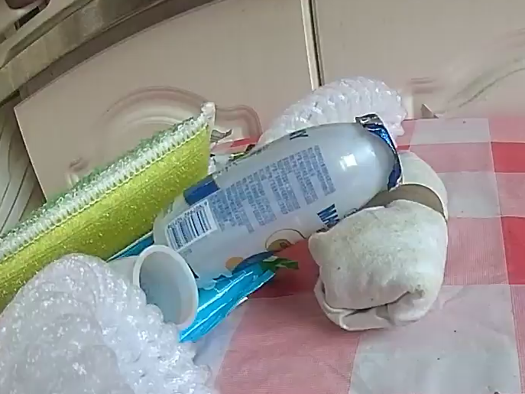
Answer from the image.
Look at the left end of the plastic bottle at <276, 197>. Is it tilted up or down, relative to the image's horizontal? down
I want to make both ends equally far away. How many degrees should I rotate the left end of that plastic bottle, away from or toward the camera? turn it 4 degrees toward the camera
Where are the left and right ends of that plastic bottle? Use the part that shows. <164, 261> and <394, 146>
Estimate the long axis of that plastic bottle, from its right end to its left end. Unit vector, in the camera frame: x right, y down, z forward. [-0.90, 0.43, 0.09]
